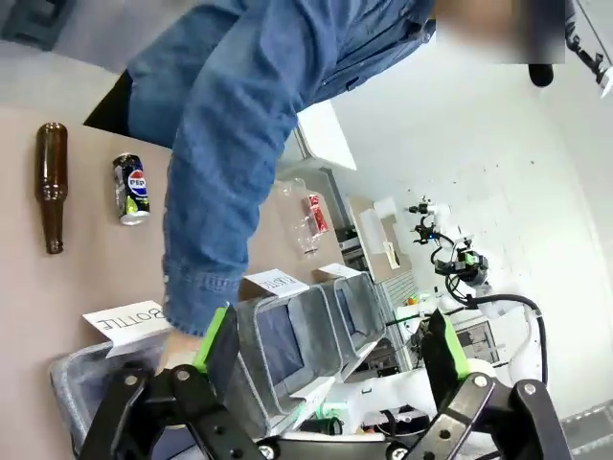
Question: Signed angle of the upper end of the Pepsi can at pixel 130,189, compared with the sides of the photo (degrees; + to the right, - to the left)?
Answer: -9

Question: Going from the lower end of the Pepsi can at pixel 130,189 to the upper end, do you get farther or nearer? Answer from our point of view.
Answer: farther

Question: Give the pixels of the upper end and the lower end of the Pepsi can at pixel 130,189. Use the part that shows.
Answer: 125,153 and 137,224

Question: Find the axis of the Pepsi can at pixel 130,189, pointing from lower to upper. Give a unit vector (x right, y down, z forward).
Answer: (-0.29, -0.95, 0.14)

